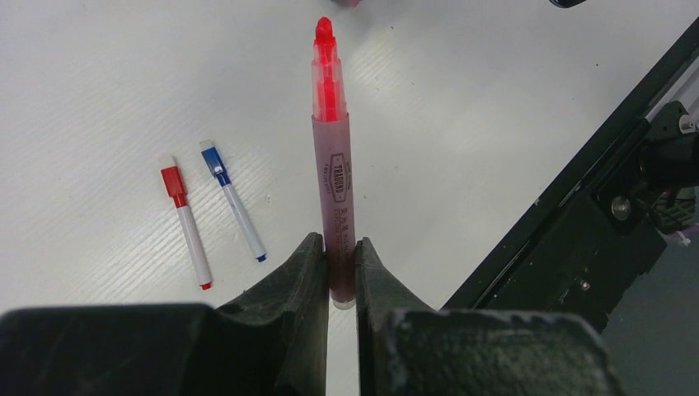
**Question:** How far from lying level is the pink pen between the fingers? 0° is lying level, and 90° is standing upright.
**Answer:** 32 degrees

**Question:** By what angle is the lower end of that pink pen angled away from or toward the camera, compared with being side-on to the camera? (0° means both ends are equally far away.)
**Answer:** away by 29 degrees

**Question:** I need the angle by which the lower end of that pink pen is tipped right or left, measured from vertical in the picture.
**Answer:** right by 5 degrees

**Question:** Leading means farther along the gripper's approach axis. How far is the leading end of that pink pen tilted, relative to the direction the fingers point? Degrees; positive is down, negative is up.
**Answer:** -69

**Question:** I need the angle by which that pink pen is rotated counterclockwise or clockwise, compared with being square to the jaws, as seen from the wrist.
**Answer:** counterclockwise by 3 degrees

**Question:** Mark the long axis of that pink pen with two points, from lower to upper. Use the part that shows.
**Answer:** (345, 309) and (322, 17)

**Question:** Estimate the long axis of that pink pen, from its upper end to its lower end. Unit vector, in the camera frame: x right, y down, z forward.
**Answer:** x=0.05, y=0.87, z=0.49

